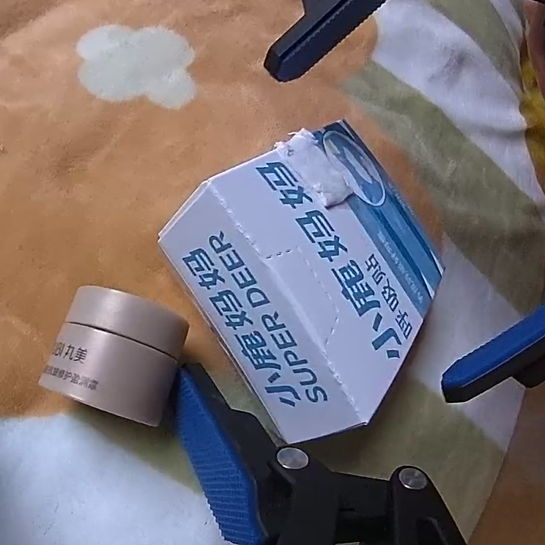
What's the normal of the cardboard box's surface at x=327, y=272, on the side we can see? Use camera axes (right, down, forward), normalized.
x=0.62, y=-0.41, z=-0.67
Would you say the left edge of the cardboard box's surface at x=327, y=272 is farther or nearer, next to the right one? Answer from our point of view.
Nearer
